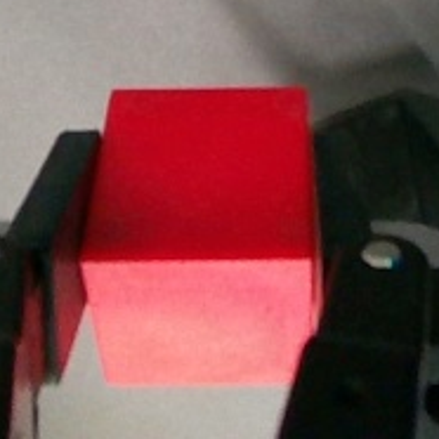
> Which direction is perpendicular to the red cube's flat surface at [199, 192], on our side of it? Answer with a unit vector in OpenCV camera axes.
x=-0.04, y=-0.60, z=-0.80
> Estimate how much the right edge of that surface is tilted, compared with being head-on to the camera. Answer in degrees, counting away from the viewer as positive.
-4
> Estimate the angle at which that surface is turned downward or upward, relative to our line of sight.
Up by 38 degrees
